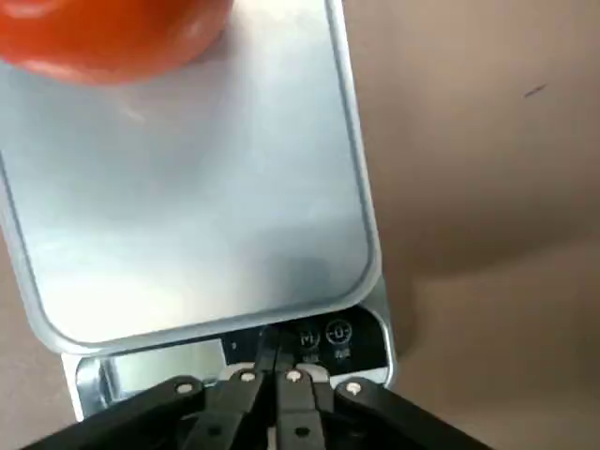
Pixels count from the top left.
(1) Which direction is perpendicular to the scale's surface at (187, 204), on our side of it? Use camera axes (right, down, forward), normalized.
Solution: x=0.03, y=0.06, z=-1.00
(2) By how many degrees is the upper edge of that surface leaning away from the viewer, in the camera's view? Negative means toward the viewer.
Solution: 0
